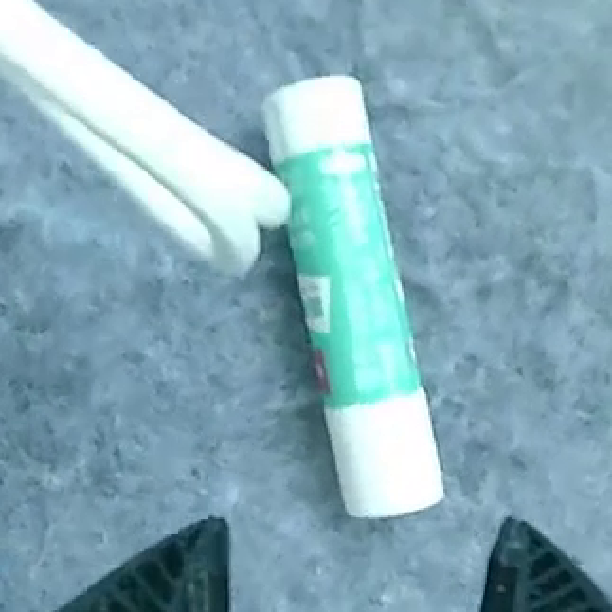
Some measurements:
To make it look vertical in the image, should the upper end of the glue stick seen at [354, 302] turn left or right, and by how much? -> Turn it right by 12°
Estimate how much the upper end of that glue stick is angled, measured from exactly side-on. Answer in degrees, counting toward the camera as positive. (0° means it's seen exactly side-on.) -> -1
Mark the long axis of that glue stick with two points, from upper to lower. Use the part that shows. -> [306, 80] and [400, 514]
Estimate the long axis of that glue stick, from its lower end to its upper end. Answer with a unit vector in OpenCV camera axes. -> x=-0.22, y=-0.98, z=0.03
